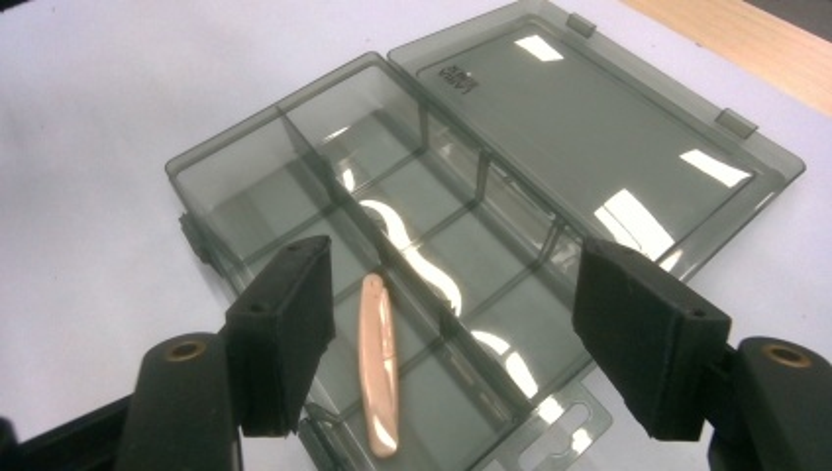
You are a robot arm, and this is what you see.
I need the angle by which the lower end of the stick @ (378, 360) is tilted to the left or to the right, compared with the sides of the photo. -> 3 degrees to the right
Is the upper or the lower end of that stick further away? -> The upper end
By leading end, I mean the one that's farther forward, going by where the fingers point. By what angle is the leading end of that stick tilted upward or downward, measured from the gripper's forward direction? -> 41 degrees upward
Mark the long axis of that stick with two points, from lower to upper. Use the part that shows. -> (382, 457) and (373, 273)
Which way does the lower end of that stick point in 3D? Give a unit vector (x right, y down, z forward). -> [0.09, 0.86, -0.51]
